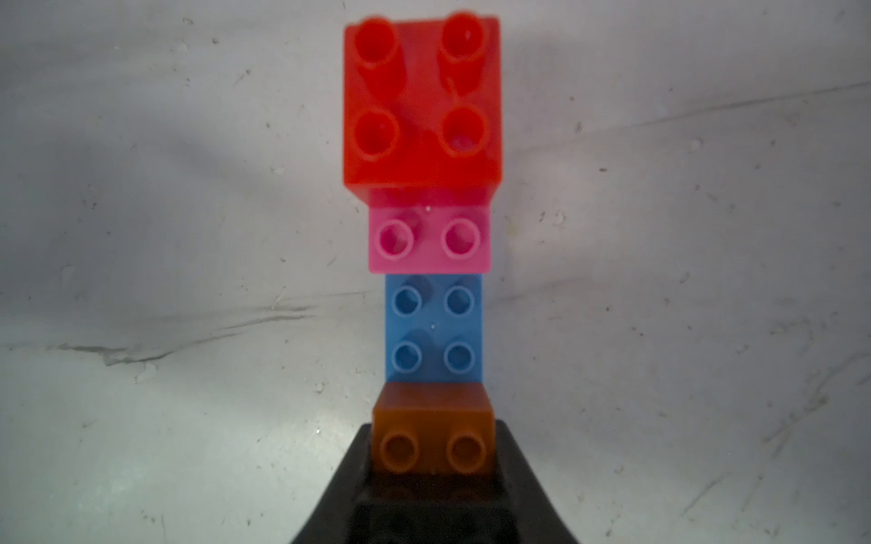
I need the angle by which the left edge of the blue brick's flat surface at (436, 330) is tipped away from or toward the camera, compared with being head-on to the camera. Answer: away by 2 degrees
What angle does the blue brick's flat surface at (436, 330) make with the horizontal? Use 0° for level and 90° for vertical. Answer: 3 degrees
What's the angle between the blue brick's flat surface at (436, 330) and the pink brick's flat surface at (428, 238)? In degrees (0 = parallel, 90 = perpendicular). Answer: 3 degrees
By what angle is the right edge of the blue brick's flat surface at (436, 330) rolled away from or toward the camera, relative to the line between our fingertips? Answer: toward by 3 degrees
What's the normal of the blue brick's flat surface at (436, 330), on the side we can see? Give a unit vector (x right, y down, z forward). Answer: x=-0.04, y=0.03, z=-1.00
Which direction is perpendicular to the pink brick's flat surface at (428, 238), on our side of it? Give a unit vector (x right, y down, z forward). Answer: x=-0.09, y=0.03, z=-1.00
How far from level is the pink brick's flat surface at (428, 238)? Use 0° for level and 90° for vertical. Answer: 2 degrees
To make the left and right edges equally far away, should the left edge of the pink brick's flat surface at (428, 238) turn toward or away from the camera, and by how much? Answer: turn it toward the camera by 7 degrees
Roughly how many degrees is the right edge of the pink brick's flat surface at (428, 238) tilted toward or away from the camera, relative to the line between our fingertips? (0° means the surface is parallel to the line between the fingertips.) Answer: toward by 6 degrees
